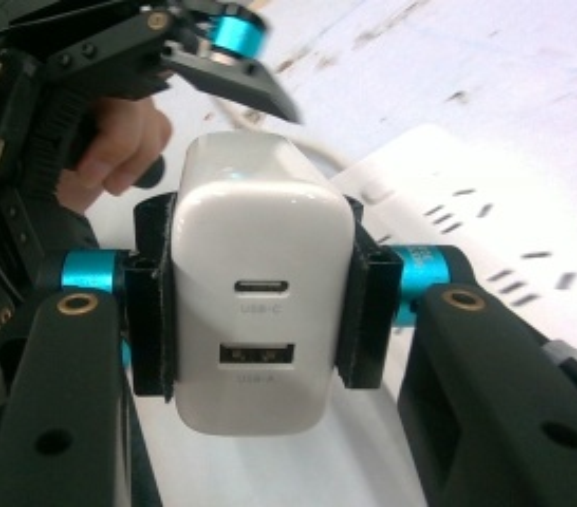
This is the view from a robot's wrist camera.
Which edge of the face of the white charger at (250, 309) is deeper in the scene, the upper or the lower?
Lower
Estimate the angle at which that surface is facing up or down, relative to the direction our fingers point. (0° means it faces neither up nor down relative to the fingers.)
3 degrees down
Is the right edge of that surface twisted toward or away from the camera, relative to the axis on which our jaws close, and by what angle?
1 degree toward
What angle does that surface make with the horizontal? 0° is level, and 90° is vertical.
67 degrees
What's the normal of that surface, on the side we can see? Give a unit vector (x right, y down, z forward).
(0.15, 0.35, -0.92)
